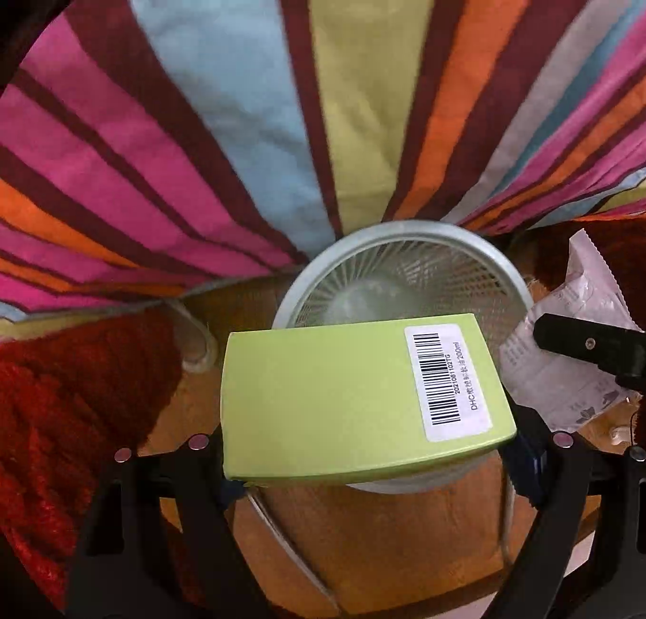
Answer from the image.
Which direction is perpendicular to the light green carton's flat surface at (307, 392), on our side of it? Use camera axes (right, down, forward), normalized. (-0.12, -0.44, -0.89)
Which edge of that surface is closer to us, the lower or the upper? Lower
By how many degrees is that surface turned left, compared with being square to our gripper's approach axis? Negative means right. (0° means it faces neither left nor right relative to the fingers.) -3
